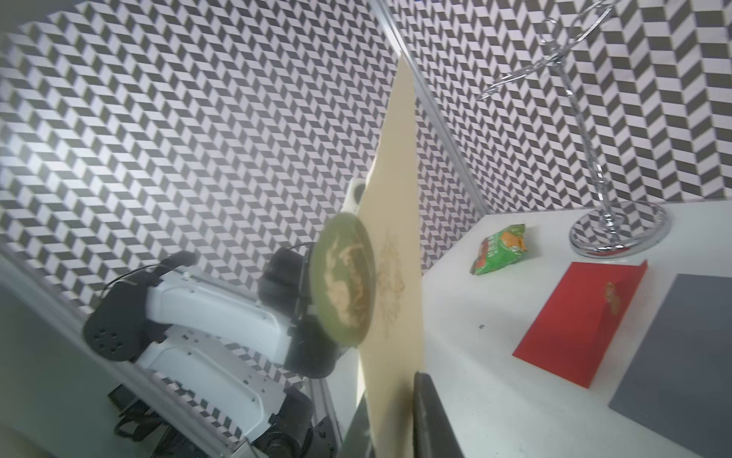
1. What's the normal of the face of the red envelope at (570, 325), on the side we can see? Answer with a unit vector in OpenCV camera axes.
x=-0.57, y=-0.80, z=-0.18
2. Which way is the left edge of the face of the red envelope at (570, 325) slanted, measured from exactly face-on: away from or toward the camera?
Away
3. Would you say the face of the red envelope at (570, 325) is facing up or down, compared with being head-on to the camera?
Up
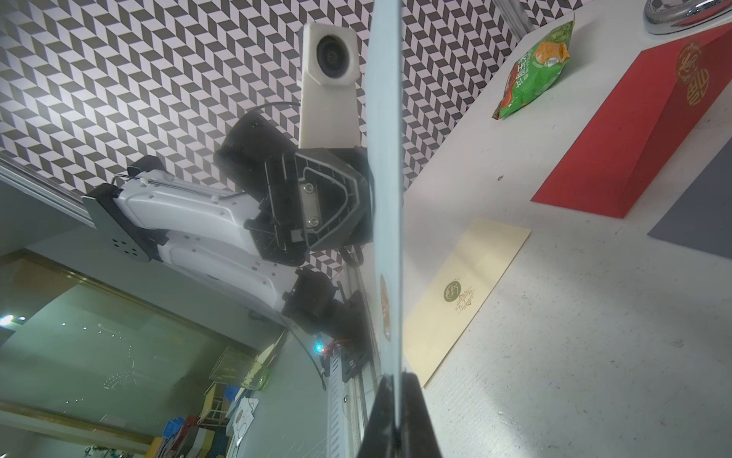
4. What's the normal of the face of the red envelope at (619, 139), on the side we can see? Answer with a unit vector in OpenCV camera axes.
x=-0.77, y=-0.57, z=-0.29
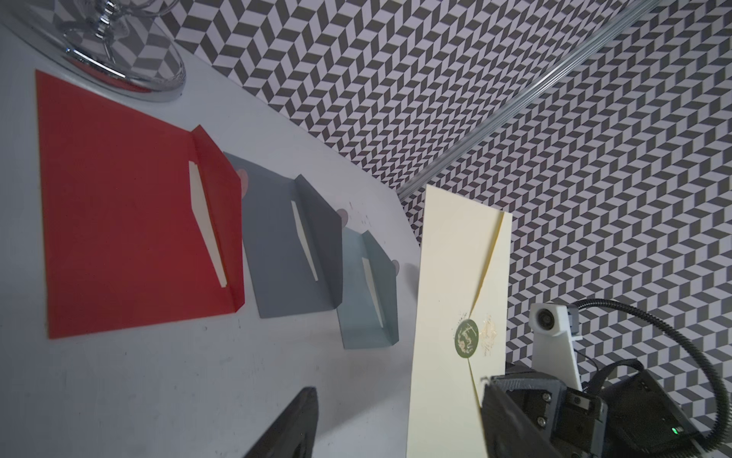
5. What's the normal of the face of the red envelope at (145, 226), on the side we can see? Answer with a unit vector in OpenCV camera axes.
x=0.73, y=-0.52, z=-0.43
